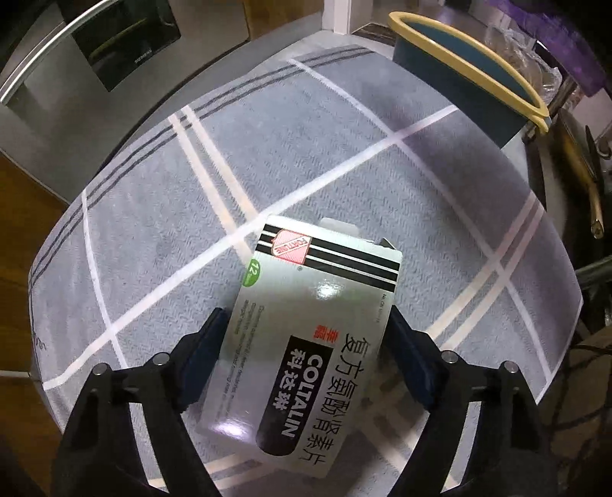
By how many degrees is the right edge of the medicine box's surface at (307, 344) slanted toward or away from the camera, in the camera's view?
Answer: 1 degree toward the camera.
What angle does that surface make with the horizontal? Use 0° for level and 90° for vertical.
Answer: 0 degrees.
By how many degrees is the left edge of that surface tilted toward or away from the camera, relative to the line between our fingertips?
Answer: 3 degrees away from the camera.
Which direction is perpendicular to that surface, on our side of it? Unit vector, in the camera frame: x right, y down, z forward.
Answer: x=-0.03, y=-0.28, z=-0.96
